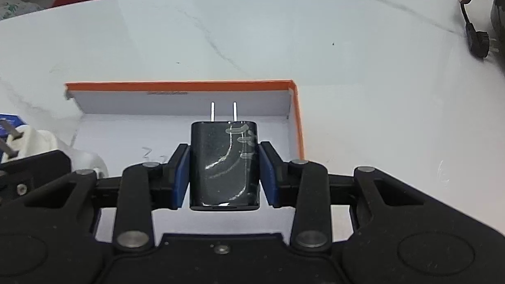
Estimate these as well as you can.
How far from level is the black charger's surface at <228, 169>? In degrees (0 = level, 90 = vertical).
11°

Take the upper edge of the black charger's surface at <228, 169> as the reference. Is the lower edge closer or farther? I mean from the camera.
closer

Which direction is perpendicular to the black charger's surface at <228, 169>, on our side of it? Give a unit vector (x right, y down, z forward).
(0.08, -0.35, -0.93)

